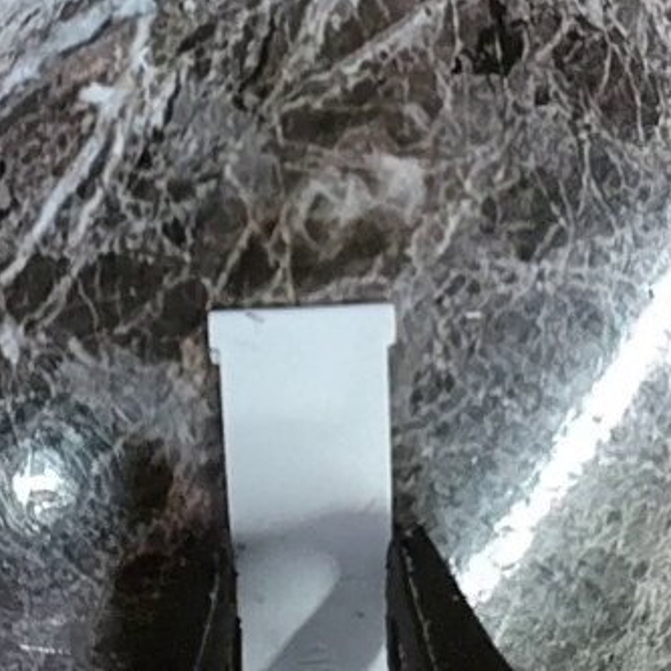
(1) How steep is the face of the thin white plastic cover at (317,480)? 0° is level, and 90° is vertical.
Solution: 2 deg
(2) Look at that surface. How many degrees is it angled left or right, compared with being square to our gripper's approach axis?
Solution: Right by 5 deg
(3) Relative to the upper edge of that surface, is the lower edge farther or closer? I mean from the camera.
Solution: Farther
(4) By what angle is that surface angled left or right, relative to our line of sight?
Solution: Right by 5 deg
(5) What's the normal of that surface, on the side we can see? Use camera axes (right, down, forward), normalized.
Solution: x=0.11, y=0.08, z=-0.99
